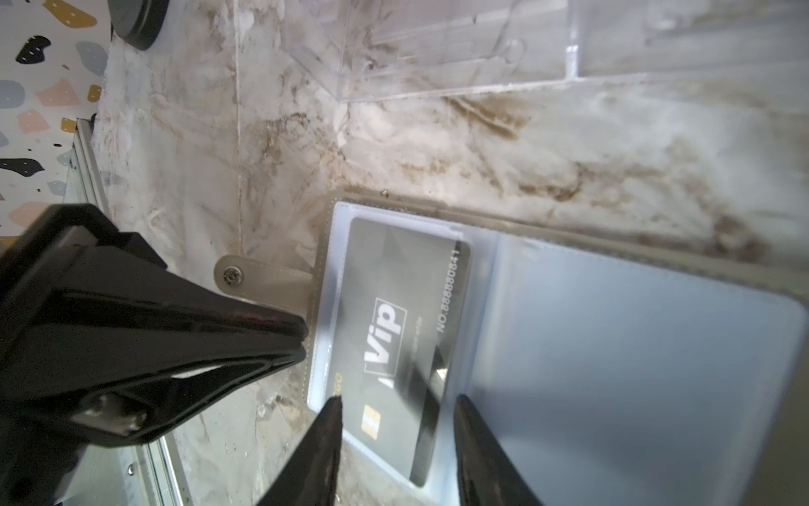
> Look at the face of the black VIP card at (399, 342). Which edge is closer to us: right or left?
Right
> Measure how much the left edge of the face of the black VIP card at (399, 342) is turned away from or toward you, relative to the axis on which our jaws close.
31 degrees away
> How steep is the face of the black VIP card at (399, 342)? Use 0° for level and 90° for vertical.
1 degree
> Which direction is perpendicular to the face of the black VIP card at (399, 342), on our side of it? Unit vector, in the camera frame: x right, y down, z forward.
x=-0.51, y=0.00, z=-0.86
